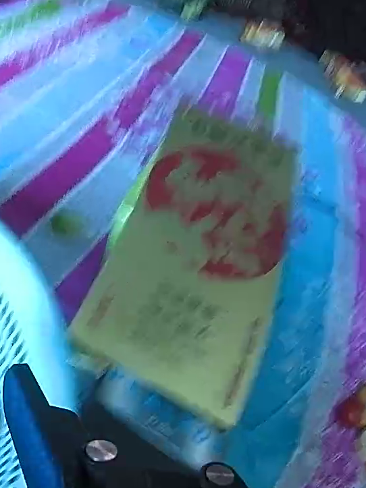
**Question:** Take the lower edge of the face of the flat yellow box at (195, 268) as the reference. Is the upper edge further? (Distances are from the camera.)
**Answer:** yes

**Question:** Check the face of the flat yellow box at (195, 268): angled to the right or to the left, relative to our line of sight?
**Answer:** to the right

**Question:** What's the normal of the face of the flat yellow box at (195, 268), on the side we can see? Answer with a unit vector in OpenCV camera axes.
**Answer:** (0.25, -0.54, -0.81)

